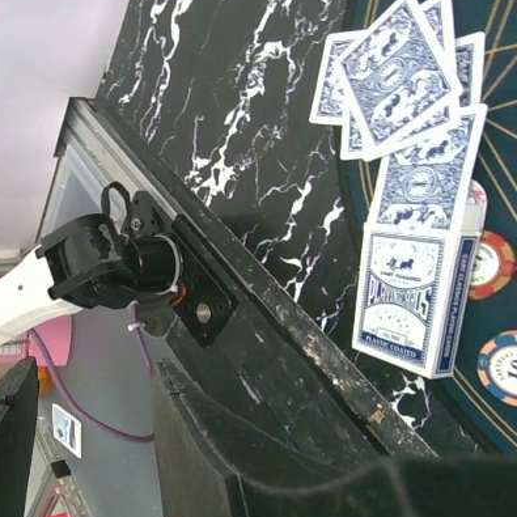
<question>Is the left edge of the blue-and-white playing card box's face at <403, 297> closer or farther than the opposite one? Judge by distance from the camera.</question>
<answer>Farther</answer>
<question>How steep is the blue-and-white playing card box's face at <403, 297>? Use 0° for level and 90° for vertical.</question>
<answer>10 degrees</answer>
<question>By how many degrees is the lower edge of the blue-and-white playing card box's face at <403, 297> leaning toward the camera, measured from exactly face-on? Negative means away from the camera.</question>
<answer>-3</answer>
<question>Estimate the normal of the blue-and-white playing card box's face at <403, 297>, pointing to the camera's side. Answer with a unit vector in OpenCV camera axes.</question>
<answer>(-0.80, 0.01, -0.60)</answer>
